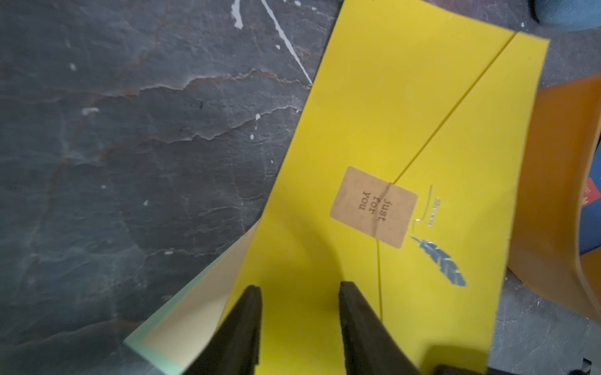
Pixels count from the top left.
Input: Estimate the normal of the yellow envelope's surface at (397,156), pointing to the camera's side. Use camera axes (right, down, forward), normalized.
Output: x=0.05, y=-0.07, z=-1.00
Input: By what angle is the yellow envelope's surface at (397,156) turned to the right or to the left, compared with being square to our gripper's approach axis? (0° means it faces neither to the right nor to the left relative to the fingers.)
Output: To the right by 3°
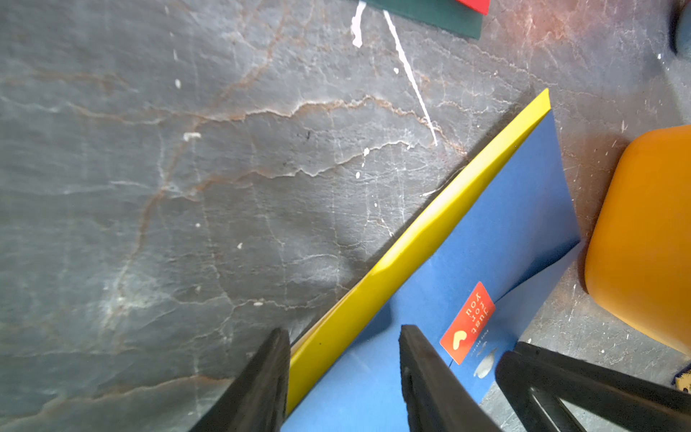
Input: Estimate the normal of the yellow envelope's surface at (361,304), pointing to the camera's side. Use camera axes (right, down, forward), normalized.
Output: x=0.42, y=0.14, z=-0.90
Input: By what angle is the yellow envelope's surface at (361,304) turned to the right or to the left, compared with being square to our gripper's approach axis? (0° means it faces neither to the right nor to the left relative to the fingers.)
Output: To the right by 26°
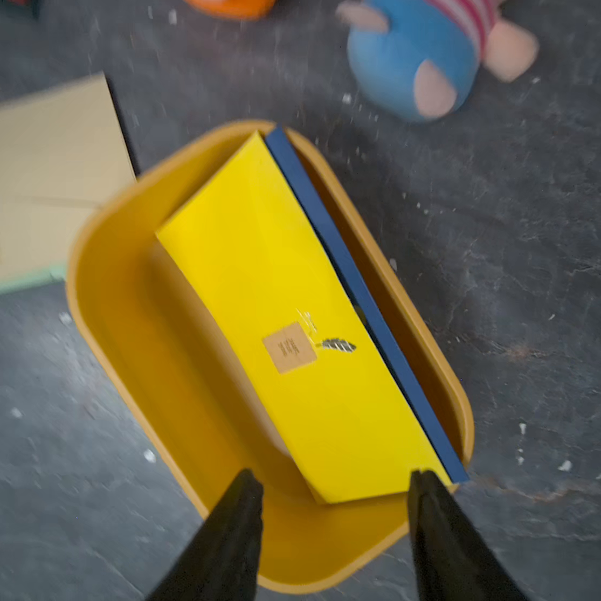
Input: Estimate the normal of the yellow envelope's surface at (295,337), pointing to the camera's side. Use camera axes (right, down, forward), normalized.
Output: x=-0.52, y=0.37, z=-0.77
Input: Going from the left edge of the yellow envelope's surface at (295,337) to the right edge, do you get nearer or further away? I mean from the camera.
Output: Nearer
